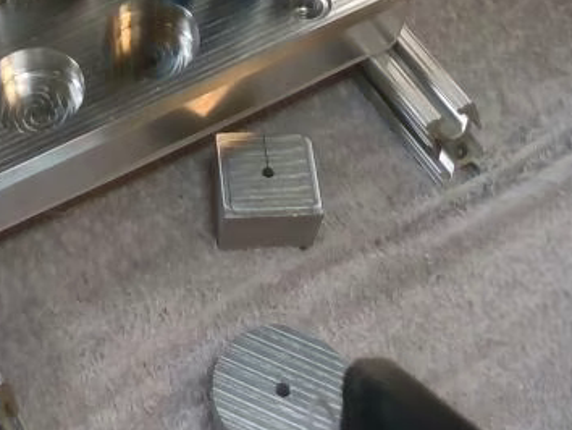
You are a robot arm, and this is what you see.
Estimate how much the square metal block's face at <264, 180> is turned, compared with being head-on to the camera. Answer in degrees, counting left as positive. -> -4
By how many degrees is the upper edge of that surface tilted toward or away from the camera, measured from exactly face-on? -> Away from the camera by 30 degrees
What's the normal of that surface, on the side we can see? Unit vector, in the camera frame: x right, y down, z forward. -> [0.08, -0.46, -0.88]
